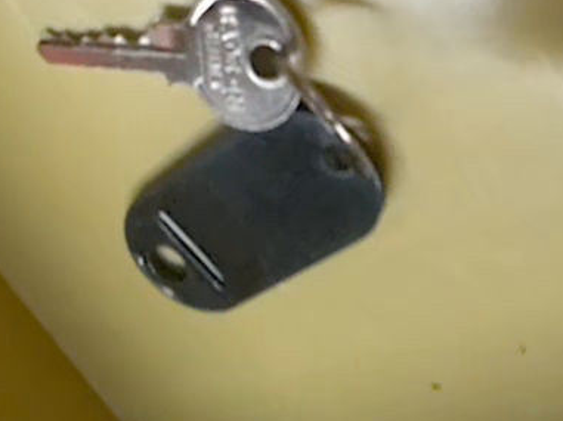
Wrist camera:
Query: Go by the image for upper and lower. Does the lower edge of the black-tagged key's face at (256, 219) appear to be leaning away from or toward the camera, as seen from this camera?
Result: away
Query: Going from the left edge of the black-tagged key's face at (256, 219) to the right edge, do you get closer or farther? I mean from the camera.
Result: closer
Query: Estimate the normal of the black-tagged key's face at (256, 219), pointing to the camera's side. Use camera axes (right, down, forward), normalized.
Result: (-0.34, 0.63, -0.70)
